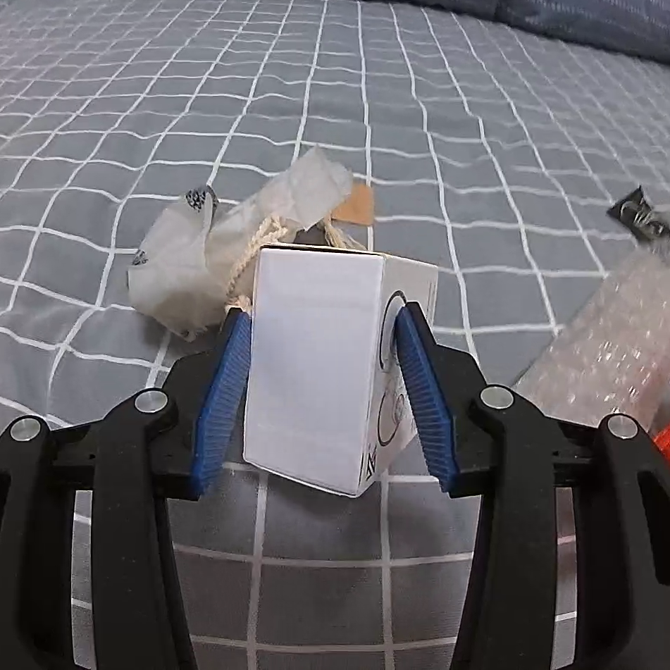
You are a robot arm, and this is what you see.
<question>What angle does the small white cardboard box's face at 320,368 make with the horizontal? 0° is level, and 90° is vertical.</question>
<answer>48 degrees</answer>
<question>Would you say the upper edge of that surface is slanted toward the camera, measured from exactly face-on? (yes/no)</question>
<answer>yes</answer>
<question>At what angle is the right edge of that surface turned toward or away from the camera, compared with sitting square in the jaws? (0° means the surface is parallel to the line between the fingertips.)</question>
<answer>toward by 24 degrees</answer>
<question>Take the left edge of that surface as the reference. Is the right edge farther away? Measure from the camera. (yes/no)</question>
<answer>no</answer>
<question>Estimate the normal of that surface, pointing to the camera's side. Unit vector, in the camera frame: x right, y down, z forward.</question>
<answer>(-0.36, 0.14, -0.92)</answer>
